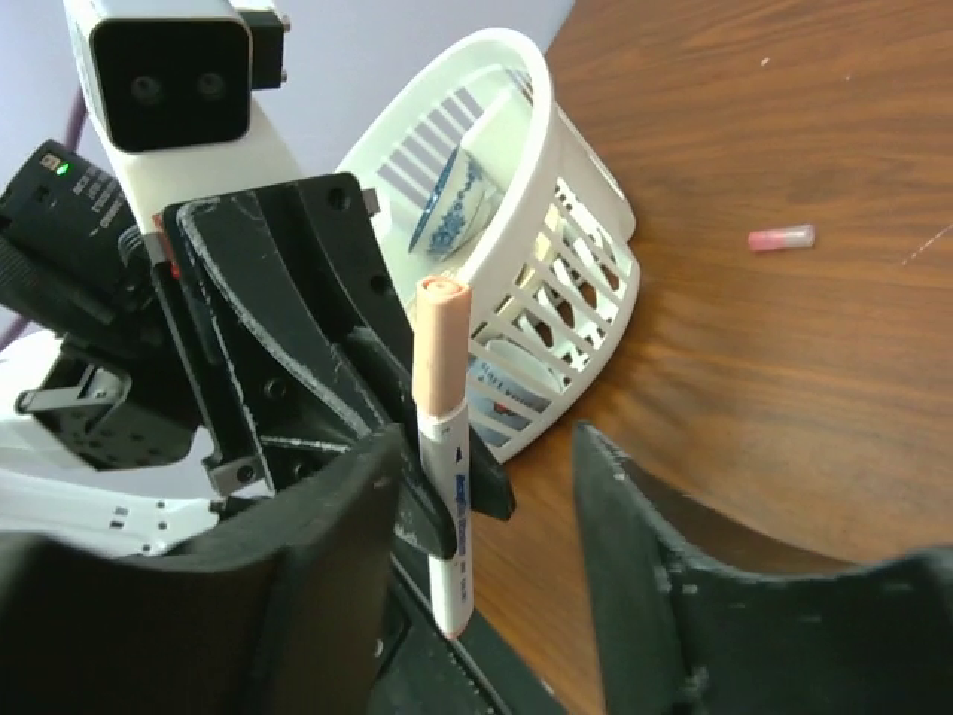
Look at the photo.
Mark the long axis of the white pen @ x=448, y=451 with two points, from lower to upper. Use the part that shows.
x=462, y=637 and x=435, y=277
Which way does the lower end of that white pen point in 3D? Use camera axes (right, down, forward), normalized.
x=0.04, y=0.88, z=0.48
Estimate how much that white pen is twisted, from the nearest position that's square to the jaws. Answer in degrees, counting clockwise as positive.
-2
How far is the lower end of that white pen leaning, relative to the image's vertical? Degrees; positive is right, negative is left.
4
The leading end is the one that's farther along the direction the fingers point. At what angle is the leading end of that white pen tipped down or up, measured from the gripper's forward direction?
69 deg up
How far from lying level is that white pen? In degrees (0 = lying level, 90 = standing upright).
43 deg
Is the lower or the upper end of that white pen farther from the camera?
the lower end
